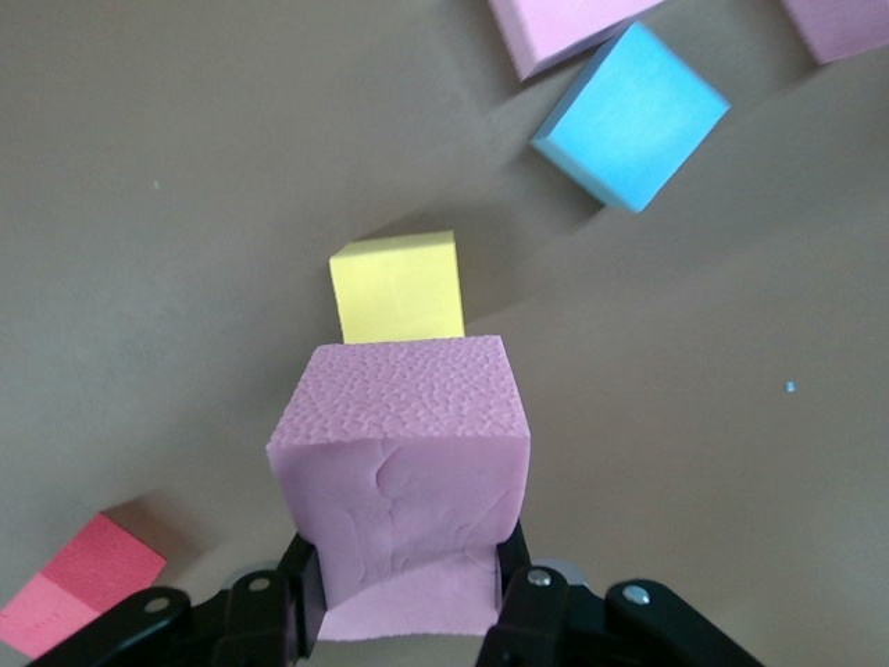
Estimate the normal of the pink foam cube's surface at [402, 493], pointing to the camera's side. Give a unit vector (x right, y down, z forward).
(0.02, 0.40, -0.92)
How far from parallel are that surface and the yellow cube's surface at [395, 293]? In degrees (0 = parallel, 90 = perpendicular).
7°
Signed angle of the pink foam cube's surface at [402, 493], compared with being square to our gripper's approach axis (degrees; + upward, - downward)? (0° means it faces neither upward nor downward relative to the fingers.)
-17
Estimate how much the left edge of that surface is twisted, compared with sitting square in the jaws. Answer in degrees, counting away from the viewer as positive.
-1
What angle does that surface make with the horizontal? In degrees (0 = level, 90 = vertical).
7°
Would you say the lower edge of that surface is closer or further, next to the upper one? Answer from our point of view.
further
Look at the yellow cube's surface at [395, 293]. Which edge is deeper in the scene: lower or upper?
lower
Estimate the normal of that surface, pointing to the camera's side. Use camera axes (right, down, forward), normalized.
(-0.01, 0.28, -0.96)
